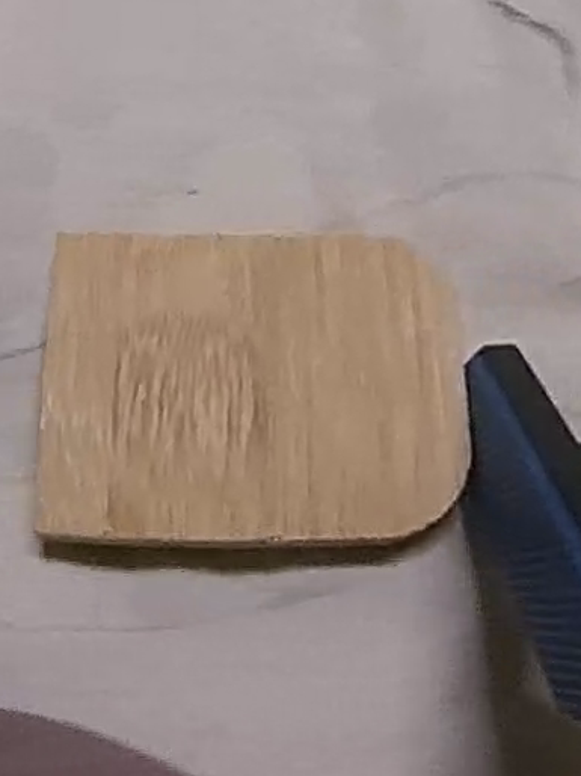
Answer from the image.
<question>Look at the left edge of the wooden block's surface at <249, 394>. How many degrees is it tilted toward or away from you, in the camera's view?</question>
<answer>toward by 6°</answer>
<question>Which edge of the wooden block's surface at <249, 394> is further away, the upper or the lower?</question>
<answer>upper</answer>
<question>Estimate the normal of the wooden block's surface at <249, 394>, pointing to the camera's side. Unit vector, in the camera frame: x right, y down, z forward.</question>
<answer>(0.14, -0.31, -0.94)</answer>
